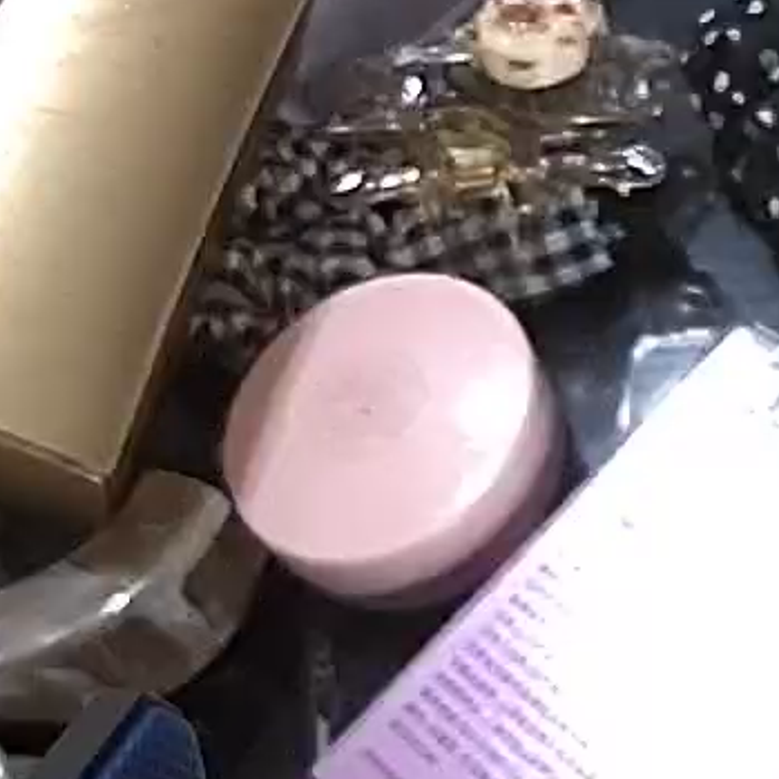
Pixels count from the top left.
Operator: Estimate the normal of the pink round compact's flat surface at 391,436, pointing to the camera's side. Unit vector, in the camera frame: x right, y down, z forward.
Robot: x=-0.36, y=-0.51, z=-0.78
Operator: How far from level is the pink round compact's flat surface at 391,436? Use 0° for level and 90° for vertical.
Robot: 3 deg
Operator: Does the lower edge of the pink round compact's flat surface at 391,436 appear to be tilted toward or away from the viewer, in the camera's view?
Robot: Toward
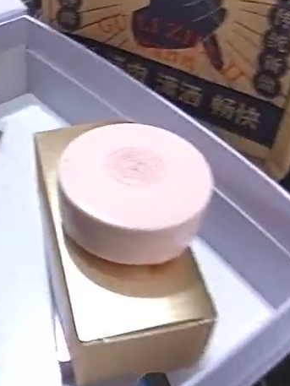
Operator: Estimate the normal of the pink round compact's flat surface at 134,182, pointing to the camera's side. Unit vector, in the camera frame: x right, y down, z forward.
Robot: x=0.10, y=-0.68, z=-0.72
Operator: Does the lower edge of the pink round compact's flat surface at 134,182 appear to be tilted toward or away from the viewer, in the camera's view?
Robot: Toward
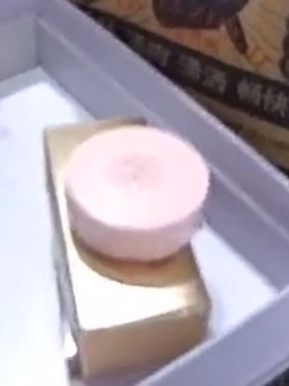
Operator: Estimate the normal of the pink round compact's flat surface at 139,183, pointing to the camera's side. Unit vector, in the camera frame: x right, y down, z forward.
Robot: x=0.04, y=-0.66, z=-0.75
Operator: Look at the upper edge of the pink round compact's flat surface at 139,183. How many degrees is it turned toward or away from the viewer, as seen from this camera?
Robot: 42 deg away
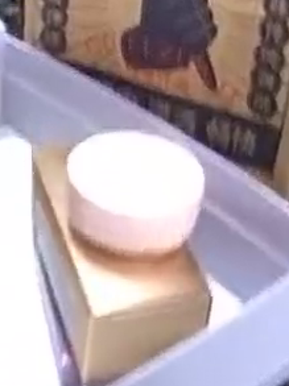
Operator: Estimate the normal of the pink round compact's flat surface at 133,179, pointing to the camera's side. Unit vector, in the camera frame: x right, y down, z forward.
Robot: x=0.09, y=-0.79, z=-0.61
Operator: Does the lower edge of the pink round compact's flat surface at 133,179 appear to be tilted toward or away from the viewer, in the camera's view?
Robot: Toward
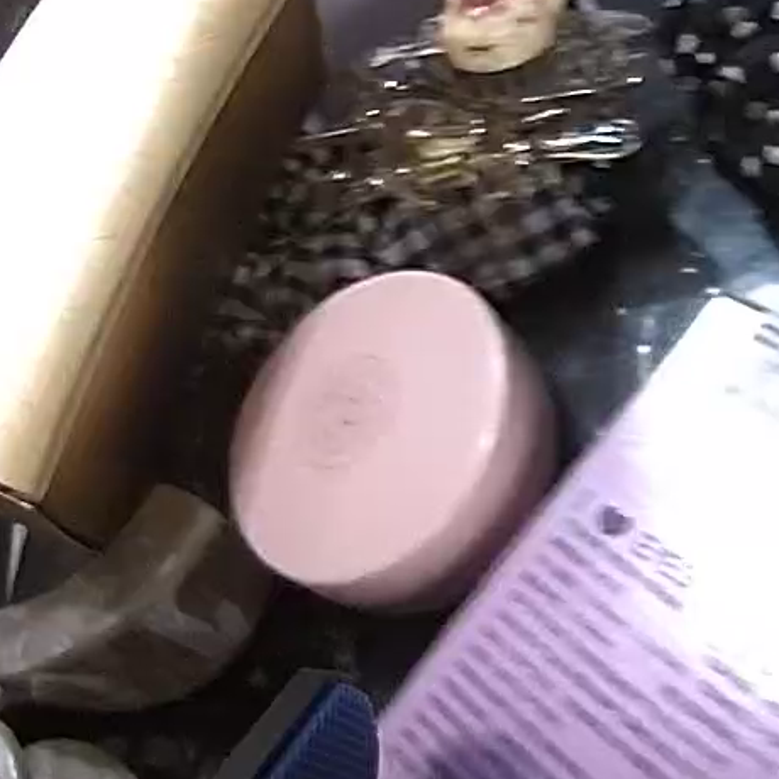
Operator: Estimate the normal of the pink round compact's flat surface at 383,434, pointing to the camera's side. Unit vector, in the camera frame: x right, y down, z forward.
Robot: x=-0.52, y=-0.41, z=-0.75
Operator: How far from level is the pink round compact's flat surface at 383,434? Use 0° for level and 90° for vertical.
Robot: 3 deg
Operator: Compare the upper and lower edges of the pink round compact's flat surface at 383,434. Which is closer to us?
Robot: Lower
